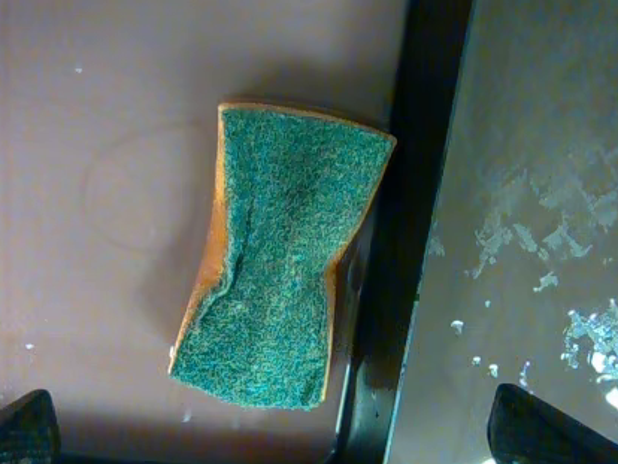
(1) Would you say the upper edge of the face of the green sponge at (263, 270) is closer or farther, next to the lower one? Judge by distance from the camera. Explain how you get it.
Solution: Normal (right, down, forward): x=0.02, y=0.19, z=-0.98
Result: Closer
